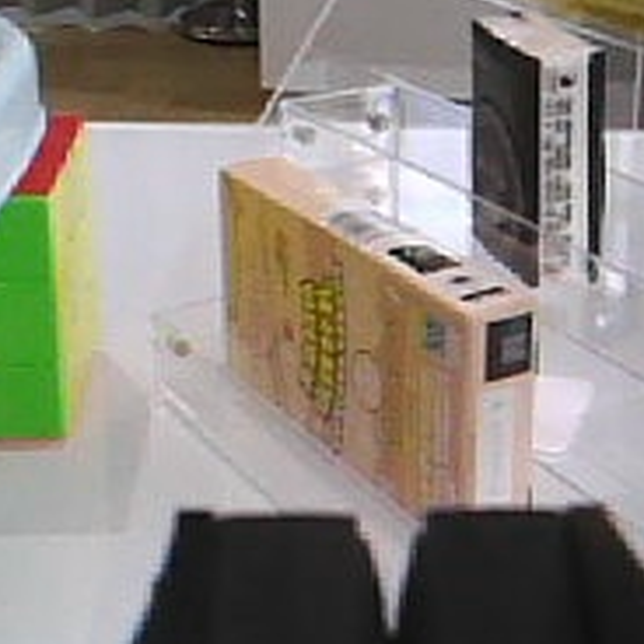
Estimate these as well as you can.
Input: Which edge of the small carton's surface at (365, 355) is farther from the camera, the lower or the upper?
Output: Lower.
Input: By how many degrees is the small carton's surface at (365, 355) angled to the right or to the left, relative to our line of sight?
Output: 61° left.
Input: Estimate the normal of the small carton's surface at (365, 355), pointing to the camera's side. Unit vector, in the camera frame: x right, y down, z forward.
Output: x=-0.86, y=0.20, z=-0.46
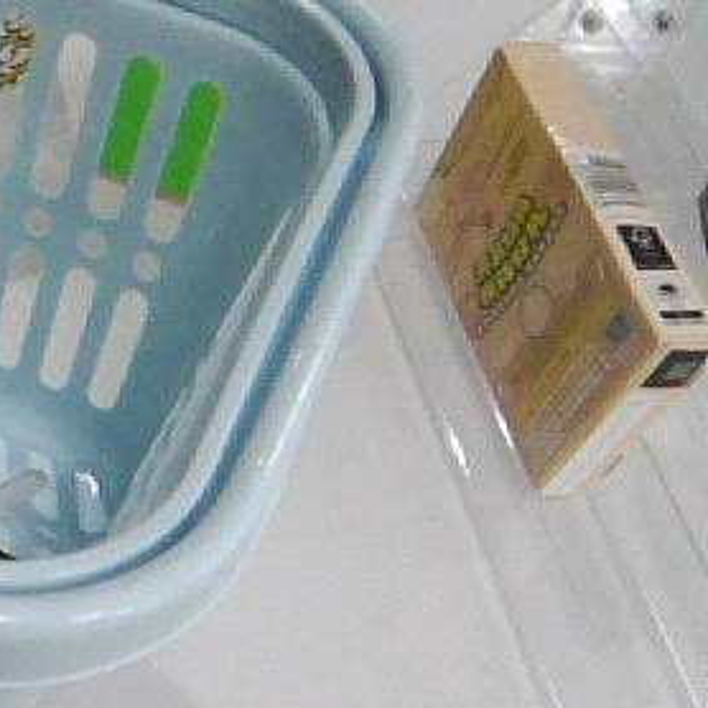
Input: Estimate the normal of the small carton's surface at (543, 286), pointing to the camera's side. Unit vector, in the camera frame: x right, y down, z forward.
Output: x=-0.89, y=-0.01, z=-0.45
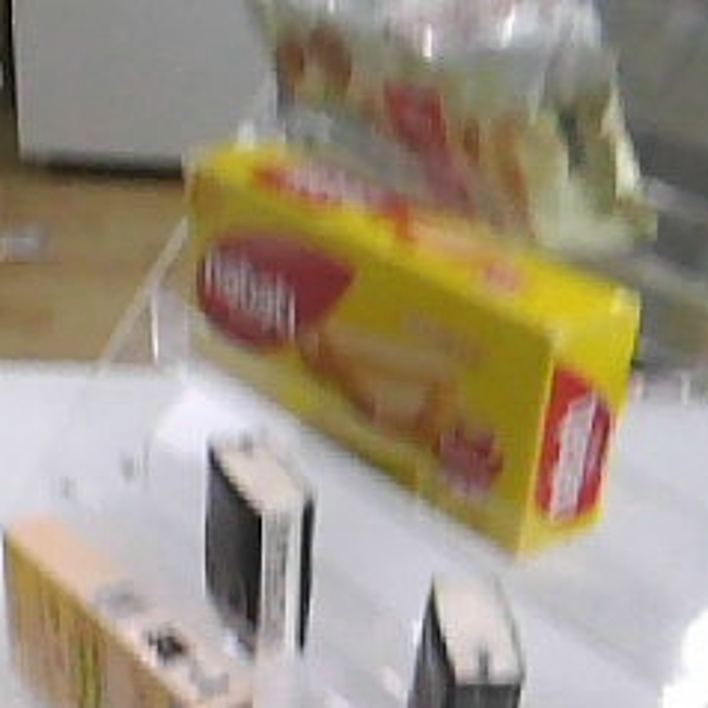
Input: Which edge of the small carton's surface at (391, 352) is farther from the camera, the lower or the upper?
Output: Lower.
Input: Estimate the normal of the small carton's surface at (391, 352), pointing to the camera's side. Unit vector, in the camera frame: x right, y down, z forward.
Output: x=-0.76, y=0.26, z=-0.60
